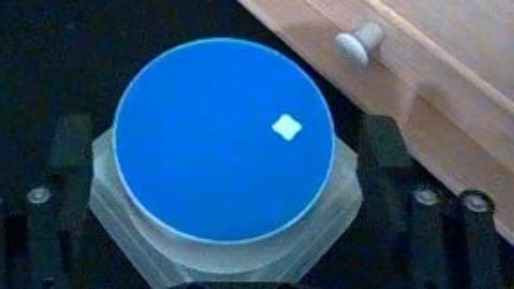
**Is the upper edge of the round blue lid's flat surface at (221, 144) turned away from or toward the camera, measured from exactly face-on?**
Away.

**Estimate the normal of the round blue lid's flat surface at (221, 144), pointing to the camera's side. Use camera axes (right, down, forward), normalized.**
(0.03, -0.44, -0.90)

